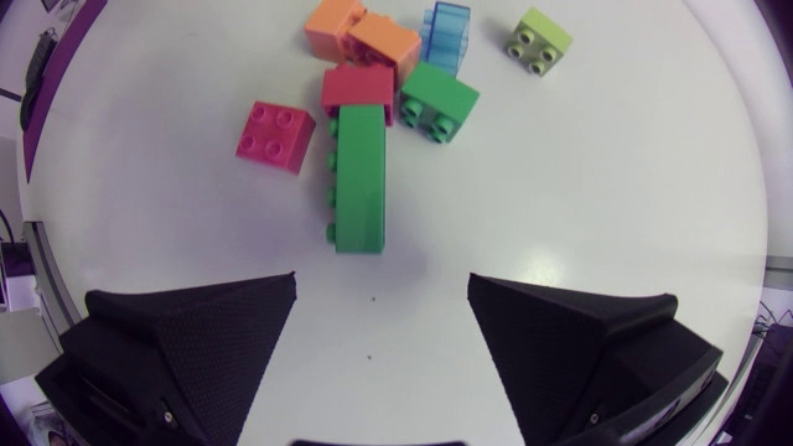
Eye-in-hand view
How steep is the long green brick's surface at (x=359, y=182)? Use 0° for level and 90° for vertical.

0 deg

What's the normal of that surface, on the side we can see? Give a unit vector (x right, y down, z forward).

[0.02, 0.00, -1.00]

